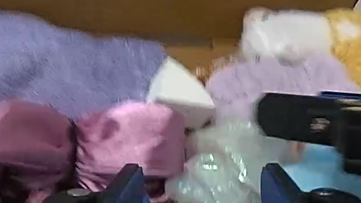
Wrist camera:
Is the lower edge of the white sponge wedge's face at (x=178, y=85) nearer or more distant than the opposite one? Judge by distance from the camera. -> Nearer
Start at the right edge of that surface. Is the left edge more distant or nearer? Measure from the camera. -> Nearer
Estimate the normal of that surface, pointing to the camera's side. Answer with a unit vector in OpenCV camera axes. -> x=0.35, y=-0.68, z=-0.65
